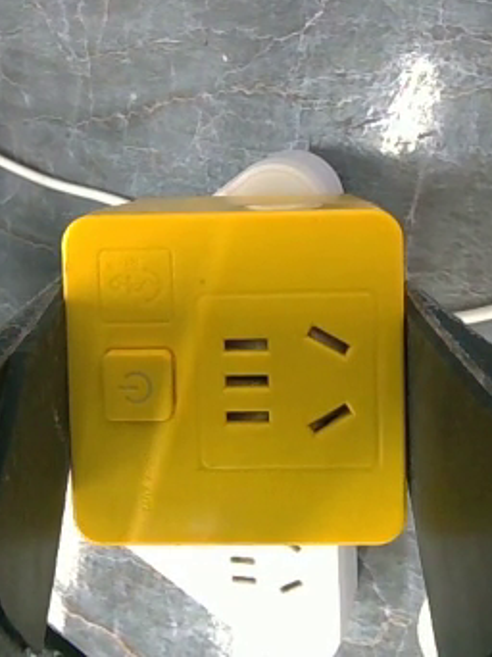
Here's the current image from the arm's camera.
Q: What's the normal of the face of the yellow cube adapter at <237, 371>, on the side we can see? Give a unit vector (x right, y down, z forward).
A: (-0.04, 0.12, -0.99)
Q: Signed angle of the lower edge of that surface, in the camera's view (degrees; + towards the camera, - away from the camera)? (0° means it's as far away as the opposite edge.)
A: -10
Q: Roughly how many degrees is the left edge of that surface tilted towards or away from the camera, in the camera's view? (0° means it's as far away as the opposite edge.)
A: 3° away.
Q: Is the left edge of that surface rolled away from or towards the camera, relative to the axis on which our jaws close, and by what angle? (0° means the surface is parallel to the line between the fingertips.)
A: 2° away.
